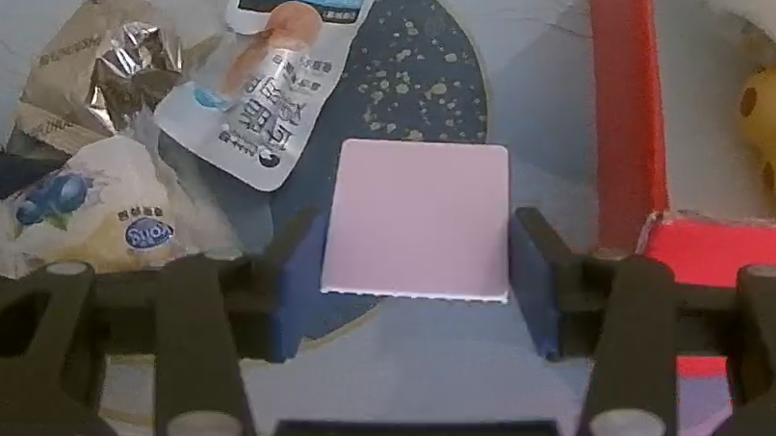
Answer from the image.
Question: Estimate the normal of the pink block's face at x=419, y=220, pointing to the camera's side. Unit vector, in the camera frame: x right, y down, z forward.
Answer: (-0.02, -0.46, -0.89)

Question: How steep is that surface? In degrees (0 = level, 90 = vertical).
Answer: 8°.

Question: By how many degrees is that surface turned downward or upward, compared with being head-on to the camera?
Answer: 27° up.

